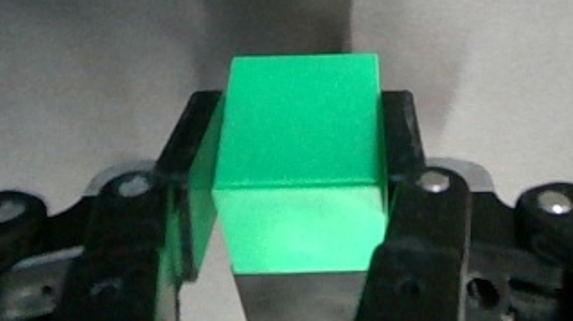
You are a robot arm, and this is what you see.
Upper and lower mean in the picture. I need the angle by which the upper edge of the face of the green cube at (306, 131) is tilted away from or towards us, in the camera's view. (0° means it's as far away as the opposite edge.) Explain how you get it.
Normal (right, down, forward): [-0.05, -0.55, -0.83]
Result: 36° away
